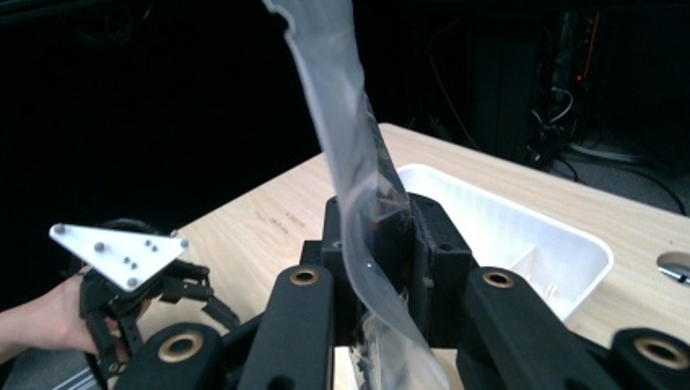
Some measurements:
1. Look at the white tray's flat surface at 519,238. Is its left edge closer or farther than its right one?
Farther
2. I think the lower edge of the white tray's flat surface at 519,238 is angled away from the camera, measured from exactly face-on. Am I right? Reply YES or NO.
YES
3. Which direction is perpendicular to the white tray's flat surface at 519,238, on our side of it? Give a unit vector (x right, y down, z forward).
(-0.81, 0.39, -0.44)
